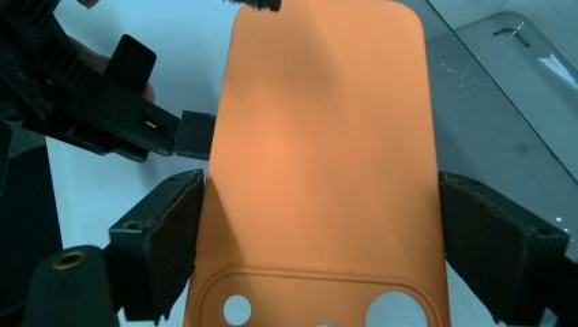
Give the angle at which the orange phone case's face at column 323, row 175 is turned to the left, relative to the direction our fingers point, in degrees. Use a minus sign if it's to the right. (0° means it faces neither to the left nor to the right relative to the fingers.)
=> 2
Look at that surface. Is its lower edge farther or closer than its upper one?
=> closer
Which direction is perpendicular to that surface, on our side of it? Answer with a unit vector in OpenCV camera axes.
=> [-0.02, -0.29, -0.96]
